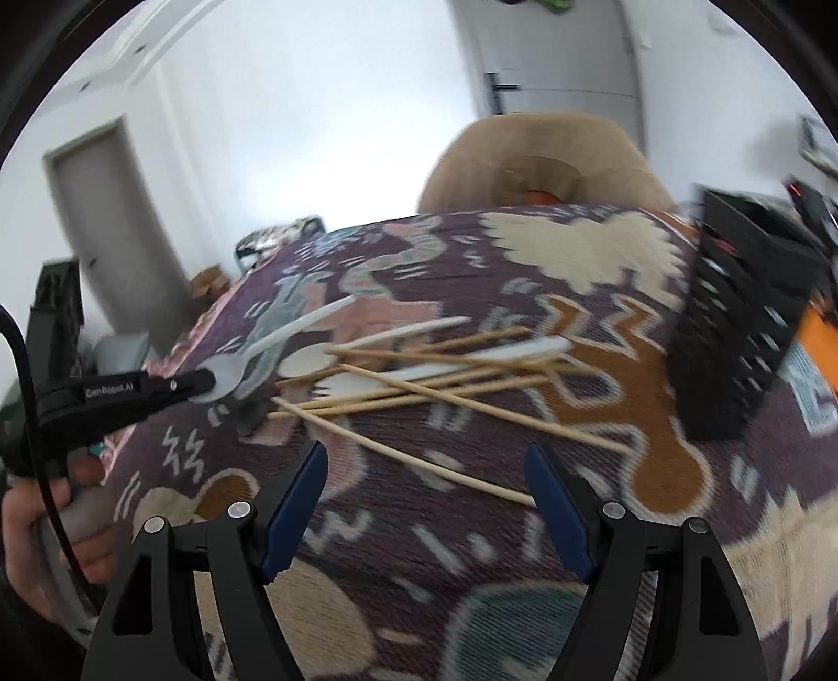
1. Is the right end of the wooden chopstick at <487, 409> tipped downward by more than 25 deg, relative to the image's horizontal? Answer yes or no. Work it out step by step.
Ends: right <633, 449>; left <340, 364>
Result: No.
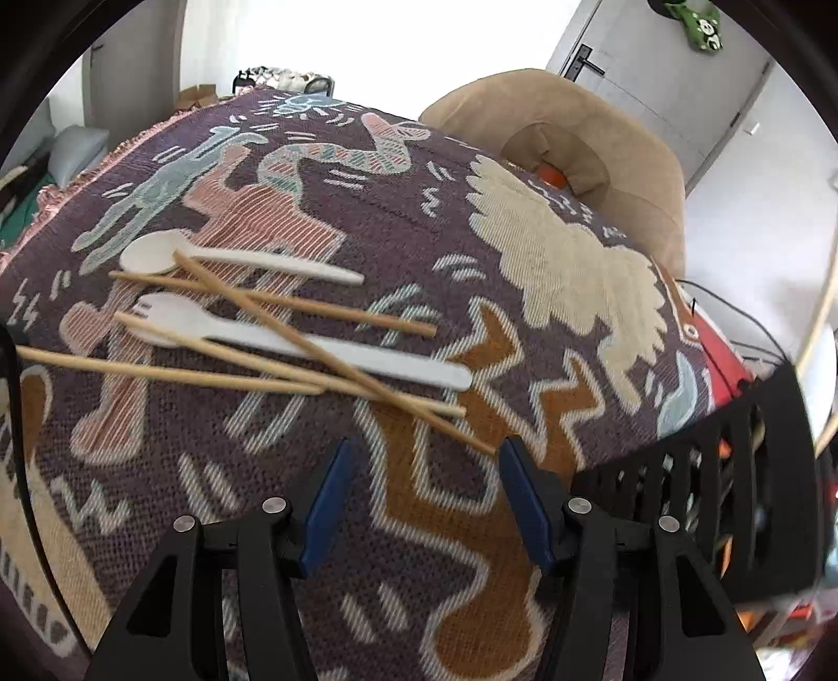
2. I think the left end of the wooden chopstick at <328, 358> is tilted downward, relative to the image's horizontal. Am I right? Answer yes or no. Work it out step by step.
Ends: left <173, 253>; right <493, 454>
Result: No.
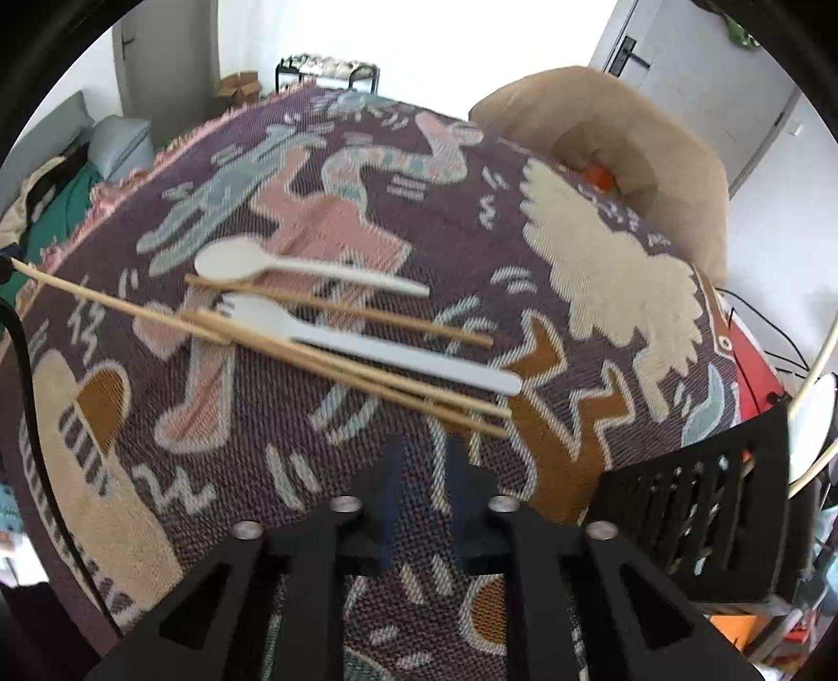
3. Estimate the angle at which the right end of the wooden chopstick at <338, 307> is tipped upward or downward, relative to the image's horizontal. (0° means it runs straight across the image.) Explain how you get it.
Ends: right <493, 343>; left <184, 277>
Result: Down by 12 deg.
